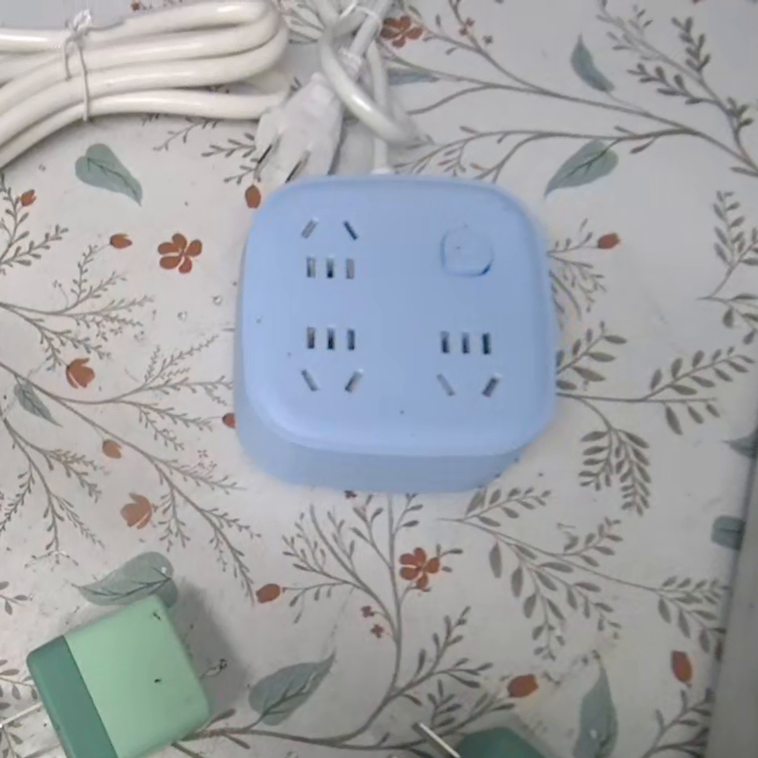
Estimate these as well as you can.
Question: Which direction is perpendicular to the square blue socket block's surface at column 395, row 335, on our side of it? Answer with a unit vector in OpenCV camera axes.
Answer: [0.27, -0.52, -0.81]

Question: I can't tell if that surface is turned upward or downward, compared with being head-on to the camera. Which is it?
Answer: upward

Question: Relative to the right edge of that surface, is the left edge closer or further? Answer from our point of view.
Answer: closer

